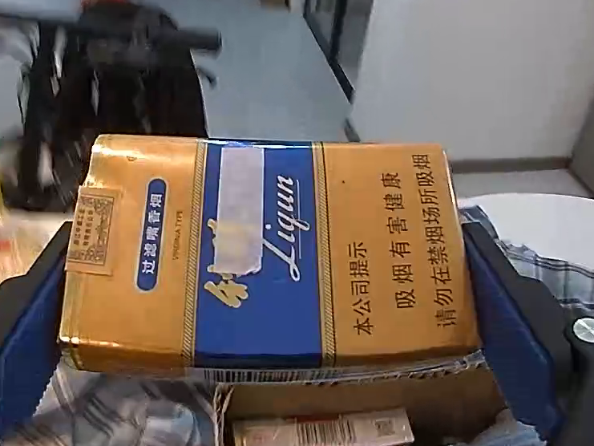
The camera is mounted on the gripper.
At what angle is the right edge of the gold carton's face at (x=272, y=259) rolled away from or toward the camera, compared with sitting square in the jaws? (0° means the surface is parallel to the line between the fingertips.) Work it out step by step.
Normal (right, down, forward): x=0.12, y=-0.40, z=-0.91
Line between the fingertips: x=1.00, y=0.00, z=0.06
Result: away from the camera by 4°
